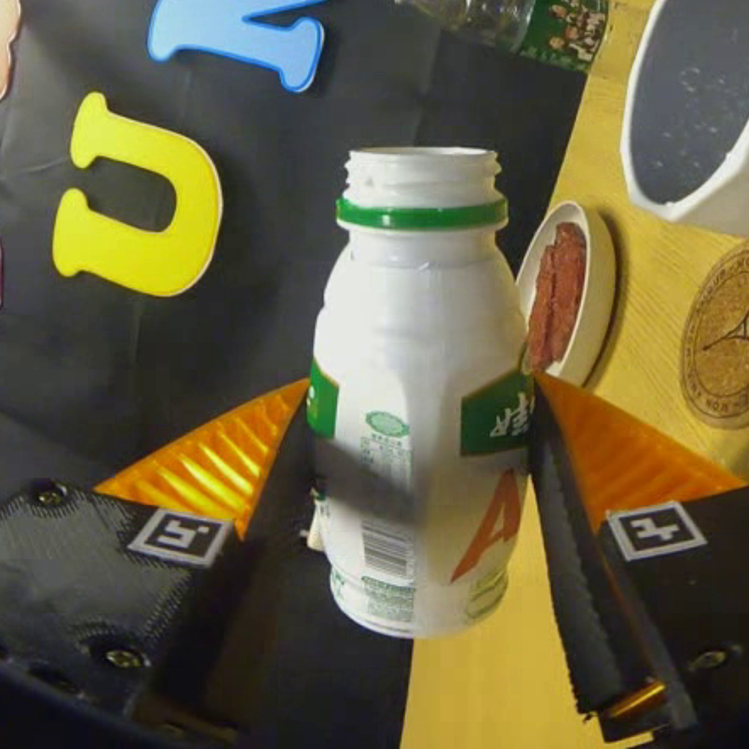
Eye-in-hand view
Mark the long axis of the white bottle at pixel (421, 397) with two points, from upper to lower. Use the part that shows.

(416, 148) and (430, 636)

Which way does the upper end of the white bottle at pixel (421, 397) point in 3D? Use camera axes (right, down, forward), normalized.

[-0.03, -0.94, -0.34]

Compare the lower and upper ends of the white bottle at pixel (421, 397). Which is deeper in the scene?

the lower end

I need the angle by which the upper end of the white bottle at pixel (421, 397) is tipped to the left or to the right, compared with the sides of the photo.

2 degrees to the left

